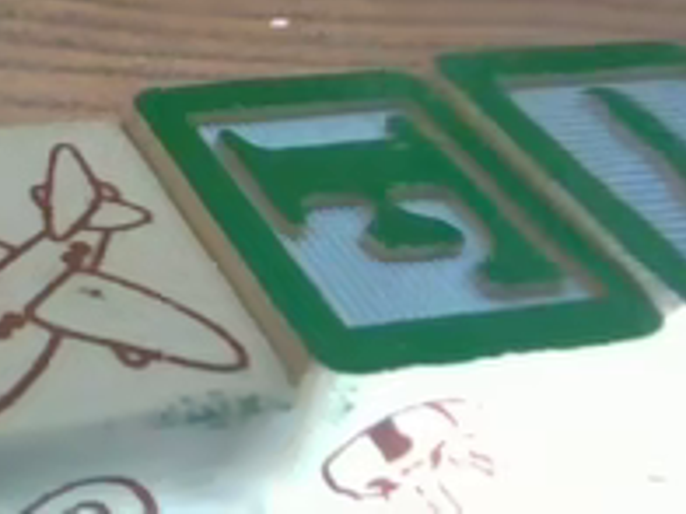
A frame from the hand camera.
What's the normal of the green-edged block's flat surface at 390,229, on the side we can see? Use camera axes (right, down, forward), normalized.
[0.35, -0.62, -0.70]
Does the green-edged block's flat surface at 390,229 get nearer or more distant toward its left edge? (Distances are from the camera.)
nearer
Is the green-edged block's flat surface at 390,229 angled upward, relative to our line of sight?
yes
